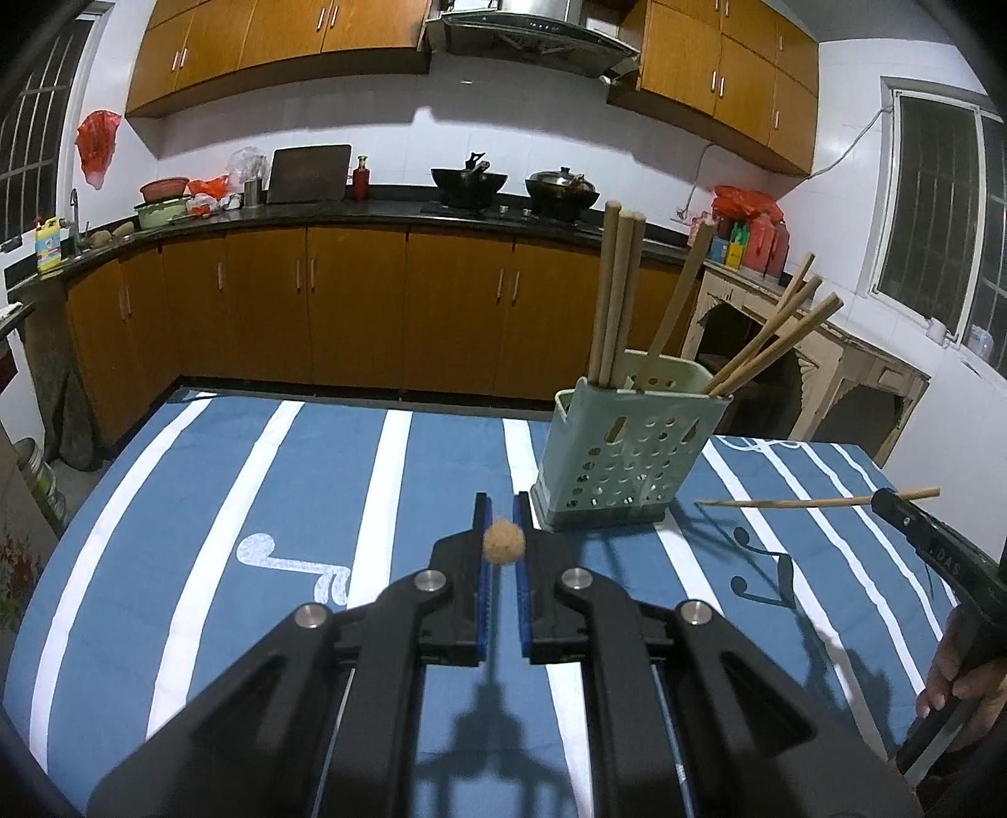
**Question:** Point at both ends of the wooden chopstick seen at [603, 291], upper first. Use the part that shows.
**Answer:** [612, 199] and [591, 384]

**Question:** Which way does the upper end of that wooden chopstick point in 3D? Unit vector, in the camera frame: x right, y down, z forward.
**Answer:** [-0.08, -0.58, -0.81]

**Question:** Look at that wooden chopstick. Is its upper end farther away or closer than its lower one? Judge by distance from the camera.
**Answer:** closer

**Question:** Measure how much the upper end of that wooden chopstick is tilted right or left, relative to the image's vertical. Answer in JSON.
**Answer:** {"direction": "right", "degrees": 6}

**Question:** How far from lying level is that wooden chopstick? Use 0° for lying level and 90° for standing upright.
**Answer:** 63°

